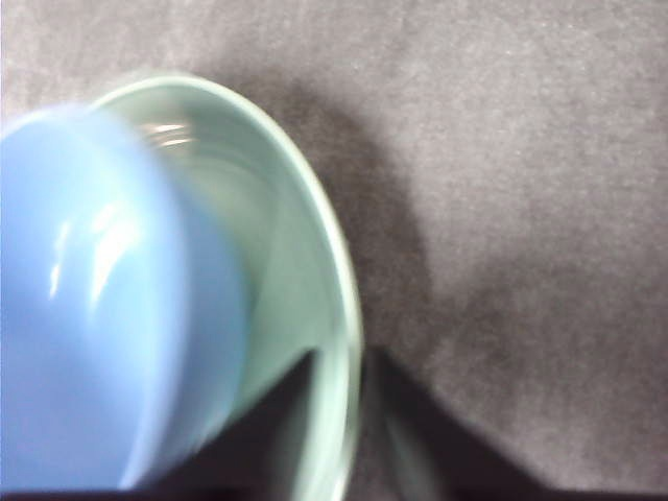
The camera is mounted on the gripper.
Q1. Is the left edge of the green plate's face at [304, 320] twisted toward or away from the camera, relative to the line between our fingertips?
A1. Away

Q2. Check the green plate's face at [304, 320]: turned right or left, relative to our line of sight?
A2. Left

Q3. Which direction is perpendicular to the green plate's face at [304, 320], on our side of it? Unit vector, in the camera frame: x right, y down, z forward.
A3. (-0.57, -0.07, -0.82)

